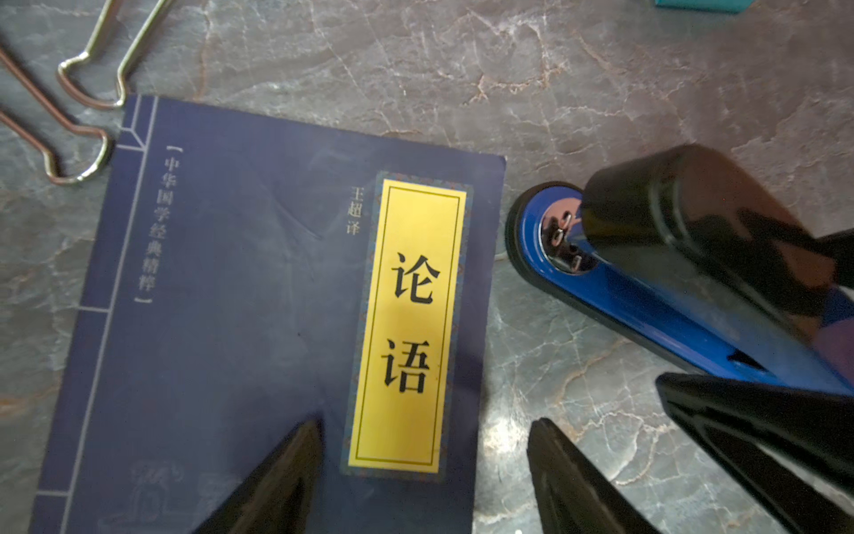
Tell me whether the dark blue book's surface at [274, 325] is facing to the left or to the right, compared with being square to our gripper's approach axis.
Right.
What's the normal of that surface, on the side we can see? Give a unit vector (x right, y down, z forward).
x=0.14, y=-0.09, z=-0.99
